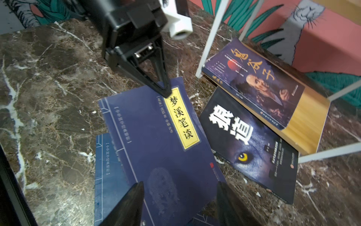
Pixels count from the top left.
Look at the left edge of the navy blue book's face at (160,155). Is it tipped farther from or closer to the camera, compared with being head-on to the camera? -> Closer to the camera.
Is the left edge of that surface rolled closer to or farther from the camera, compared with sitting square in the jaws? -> Closer to the camera.
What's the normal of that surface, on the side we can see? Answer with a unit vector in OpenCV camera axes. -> [0.44, -0.31, -0.84]
